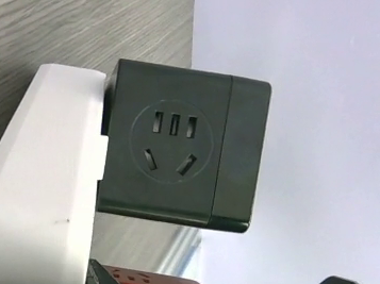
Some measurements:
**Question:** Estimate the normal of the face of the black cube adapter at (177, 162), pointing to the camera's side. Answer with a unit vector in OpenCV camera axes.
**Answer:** (0.31, -0.15, -0.94)

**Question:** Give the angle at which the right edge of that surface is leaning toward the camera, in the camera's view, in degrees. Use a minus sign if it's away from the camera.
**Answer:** -17

